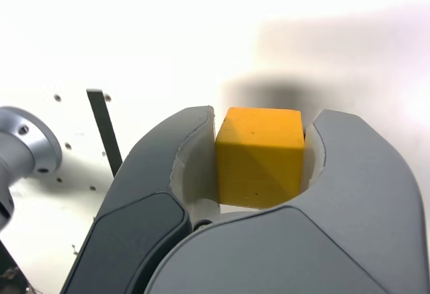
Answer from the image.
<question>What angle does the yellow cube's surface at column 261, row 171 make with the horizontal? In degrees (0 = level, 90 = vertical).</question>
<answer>6°.</answer>
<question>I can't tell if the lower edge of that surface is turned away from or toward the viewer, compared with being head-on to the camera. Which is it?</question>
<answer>Away from the viewer.</answer>
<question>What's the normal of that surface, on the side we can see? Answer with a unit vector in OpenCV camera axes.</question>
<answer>(-0.25, 0.47, -0.85)</answer>
